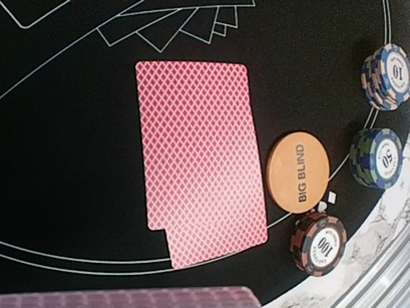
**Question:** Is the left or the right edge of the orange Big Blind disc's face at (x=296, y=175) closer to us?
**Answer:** Left

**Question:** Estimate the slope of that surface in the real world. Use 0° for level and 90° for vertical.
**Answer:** 2 degrees

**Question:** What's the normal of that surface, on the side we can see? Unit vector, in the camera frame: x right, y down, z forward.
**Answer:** x=0.37, y=0.03, z=-0.93

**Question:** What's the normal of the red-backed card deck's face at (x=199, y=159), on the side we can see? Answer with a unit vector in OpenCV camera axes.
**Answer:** x=0.39, y=0.04, z=-0.92

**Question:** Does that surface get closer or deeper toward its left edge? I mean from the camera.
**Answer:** Closer

